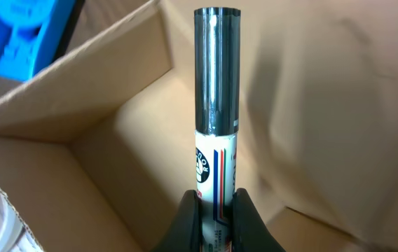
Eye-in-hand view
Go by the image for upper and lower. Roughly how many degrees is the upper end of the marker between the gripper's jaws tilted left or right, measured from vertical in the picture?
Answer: right by 1°
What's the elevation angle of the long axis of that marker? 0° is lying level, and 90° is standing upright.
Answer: 20°
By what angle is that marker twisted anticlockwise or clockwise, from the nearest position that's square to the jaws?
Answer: 0°
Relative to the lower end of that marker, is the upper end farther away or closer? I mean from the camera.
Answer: closer
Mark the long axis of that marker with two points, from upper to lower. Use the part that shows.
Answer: x=218, y=7 and x=215, y=251
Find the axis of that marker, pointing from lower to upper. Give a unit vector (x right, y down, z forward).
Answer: [0.00, -0.98, -0.20]
